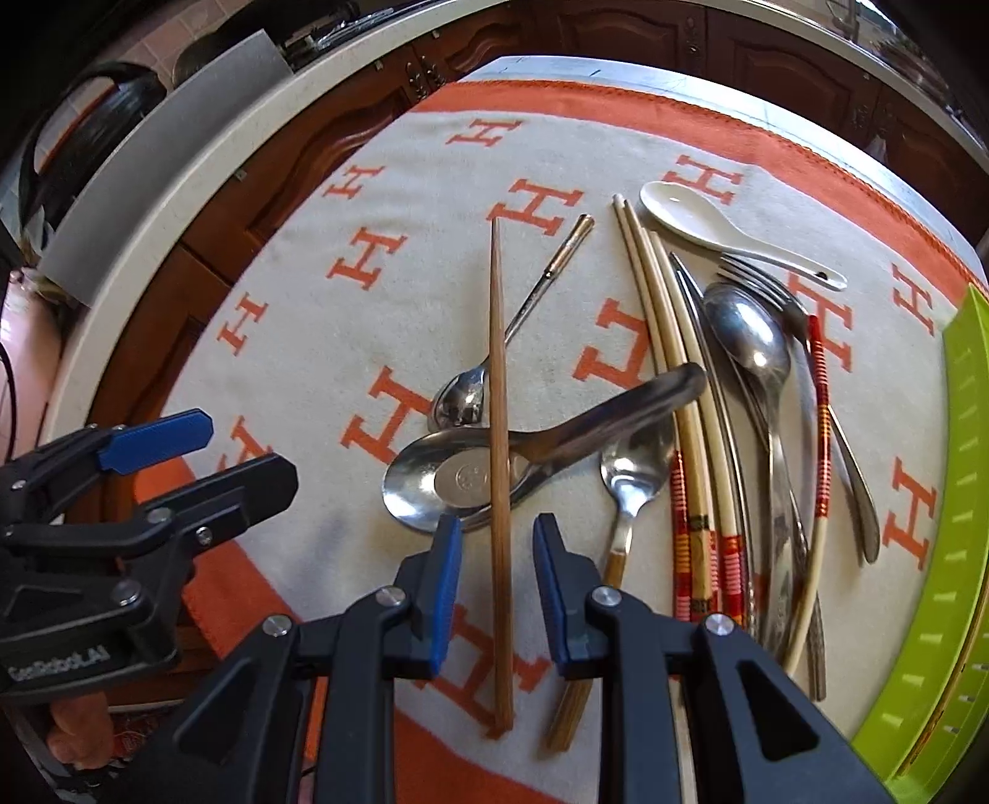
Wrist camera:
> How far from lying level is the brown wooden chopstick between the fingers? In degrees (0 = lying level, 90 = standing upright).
2°
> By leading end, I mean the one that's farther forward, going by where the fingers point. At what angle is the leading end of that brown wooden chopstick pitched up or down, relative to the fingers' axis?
up by 55°
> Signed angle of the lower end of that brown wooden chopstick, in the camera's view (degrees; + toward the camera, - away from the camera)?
22
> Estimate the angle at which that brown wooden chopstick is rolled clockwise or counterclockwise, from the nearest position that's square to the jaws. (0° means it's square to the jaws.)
counterclockwise by 1°
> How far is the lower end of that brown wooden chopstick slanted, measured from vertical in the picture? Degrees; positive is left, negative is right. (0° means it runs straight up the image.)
-1
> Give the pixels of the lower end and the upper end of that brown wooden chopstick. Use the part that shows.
(505, 732) and (493, 218)
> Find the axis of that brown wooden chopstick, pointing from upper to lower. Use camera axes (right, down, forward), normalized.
x=0.02, y=0.91, z=-0.41
